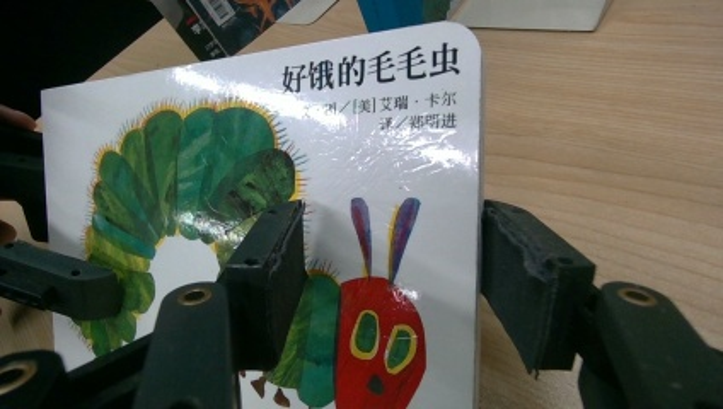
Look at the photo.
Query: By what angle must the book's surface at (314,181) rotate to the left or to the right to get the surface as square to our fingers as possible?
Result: turn it 25° to the right
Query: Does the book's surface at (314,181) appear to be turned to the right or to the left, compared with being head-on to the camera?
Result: to the left
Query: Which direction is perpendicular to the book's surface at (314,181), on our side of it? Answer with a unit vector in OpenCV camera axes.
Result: [-0.39, -0.05, -0.92]
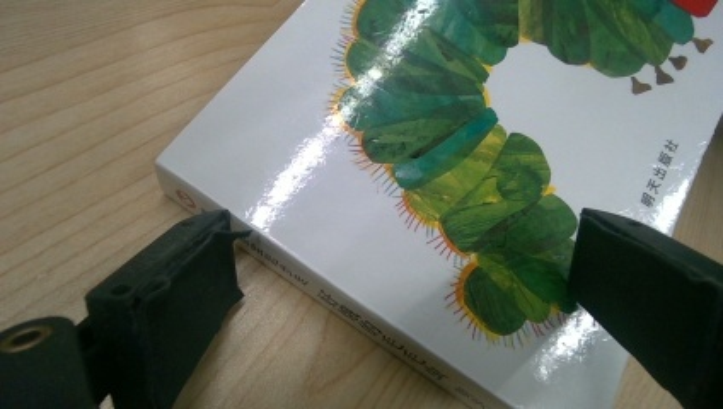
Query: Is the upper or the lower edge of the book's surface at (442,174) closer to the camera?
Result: the lower edge
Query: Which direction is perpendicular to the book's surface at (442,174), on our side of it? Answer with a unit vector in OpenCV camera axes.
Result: [0.16, -0.33, -0.93]
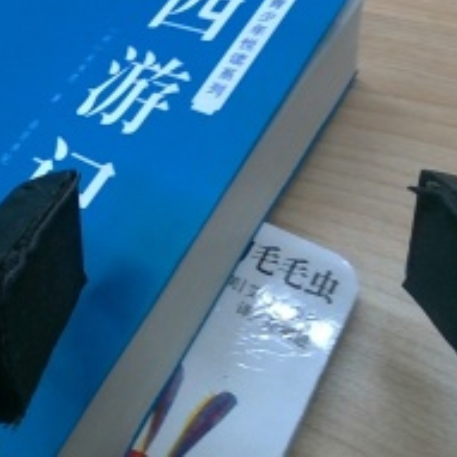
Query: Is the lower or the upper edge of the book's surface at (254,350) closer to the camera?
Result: the lower edge
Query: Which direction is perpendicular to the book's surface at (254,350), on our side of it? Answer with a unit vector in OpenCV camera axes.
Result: [-0.14, -0.44, -0.89]
